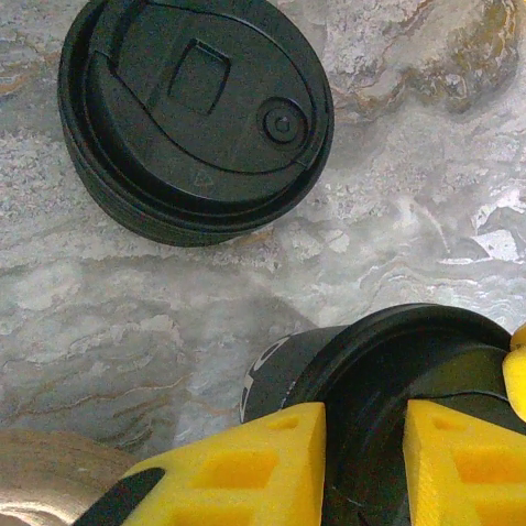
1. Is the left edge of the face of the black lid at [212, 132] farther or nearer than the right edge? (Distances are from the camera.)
nearer
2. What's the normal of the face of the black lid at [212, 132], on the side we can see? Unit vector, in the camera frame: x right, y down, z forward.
(0.33, -0.02, -0.95)
